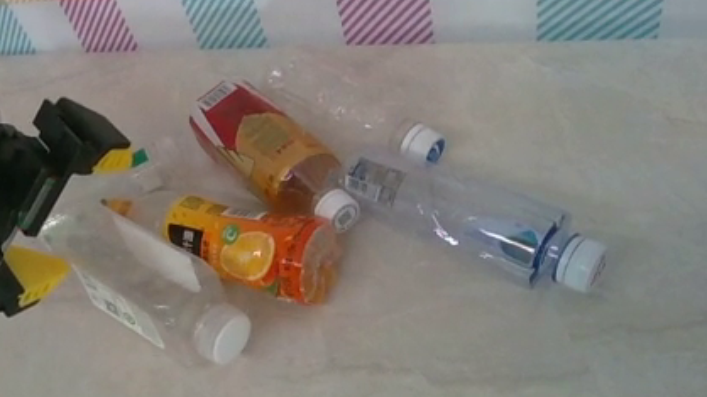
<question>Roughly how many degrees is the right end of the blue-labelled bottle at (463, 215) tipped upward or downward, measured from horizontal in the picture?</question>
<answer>Down by 21°.</answer>
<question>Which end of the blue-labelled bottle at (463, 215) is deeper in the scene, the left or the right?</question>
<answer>Left.</answer>
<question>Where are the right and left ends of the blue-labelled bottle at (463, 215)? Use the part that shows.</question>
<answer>(602, 269) and (343, 169)</answer>
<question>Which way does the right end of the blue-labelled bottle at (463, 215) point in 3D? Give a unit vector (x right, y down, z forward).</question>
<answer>x=0.85, y=0.37, z=-0.37</answer>
